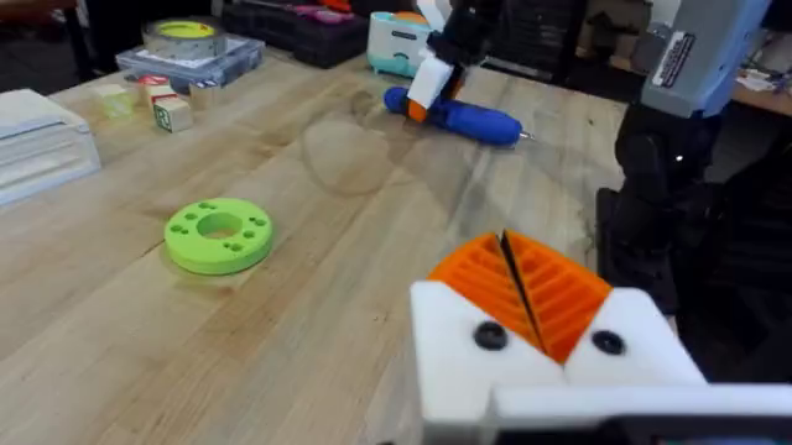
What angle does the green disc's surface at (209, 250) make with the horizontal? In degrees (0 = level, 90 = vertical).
0°

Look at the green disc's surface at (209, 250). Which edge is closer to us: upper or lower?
the lower edge

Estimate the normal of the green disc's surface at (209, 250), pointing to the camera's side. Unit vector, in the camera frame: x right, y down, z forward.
[0.15, -0.78, -0.60]

